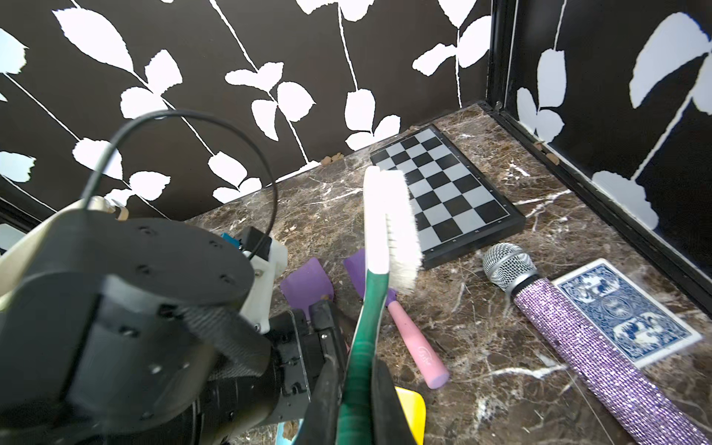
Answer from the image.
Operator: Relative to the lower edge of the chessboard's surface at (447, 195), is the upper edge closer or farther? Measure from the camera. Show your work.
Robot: Normal (right, down, forward): (-0.31, -0.63, -0.71)
Result: farther
